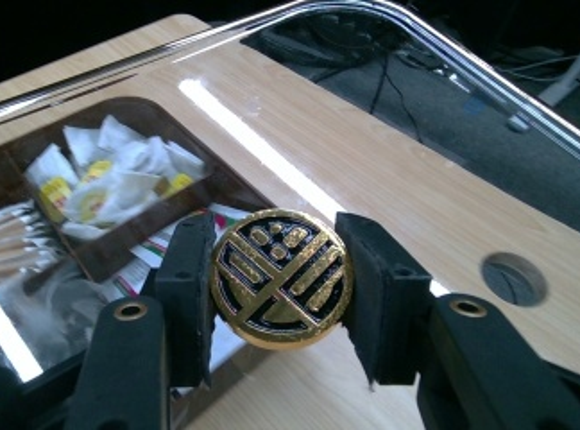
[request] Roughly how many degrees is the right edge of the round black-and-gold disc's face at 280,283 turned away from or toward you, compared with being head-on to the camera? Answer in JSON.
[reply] {"direction": "away", "degrees": 2}
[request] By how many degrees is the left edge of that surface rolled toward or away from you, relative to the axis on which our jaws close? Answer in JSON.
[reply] {"direction": "away", "degrees": 4}
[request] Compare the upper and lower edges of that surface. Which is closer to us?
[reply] lower
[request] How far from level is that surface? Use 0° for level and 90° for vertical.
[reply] 11°
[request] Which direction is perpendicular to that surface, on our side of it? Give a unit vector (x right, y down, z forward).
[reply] (0.05, -0.46, -0.89)
